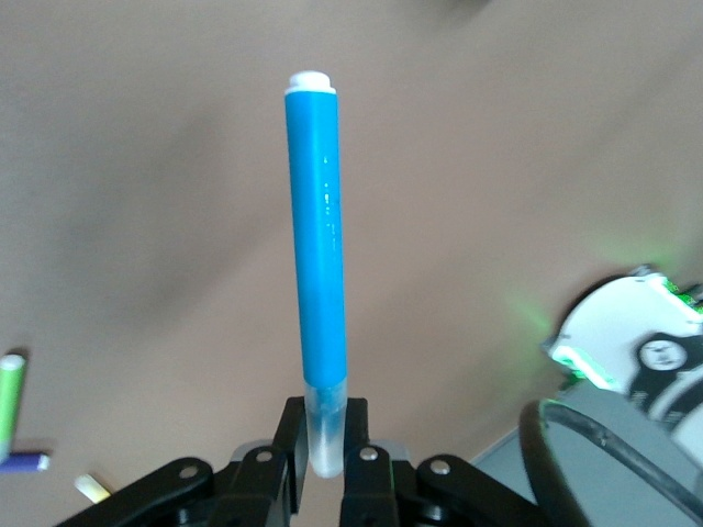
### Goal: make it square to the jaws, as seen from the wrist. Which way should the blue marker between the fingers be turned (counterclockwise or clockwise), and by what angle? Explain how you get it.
Ends: lower [329, 477]; upper [310, 71]
Axis, upper to lower (right, down, forward): (0.02, 0.95, 0.33)
Fingers: (0.00, -0.11, 0.99)
Result: 0 degrees

